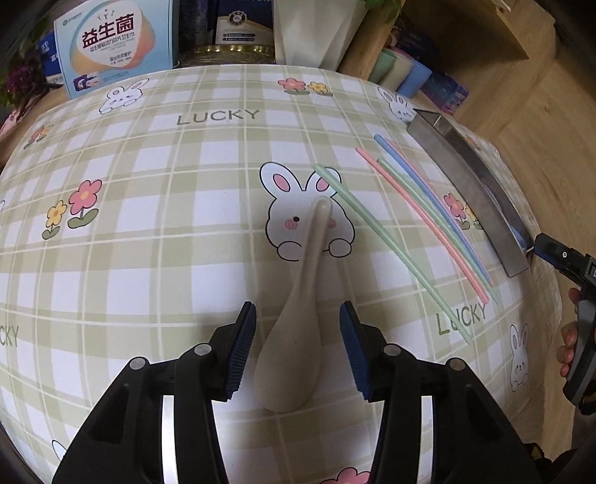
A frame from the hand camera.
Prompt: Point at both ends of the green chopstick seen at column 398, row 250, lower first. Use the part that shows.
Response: column 471, row 344 and column 314, row 165

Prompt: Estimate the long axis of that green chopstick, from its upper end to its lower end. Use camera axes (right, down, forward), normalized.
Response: [0.66, 0.73, -0.20]

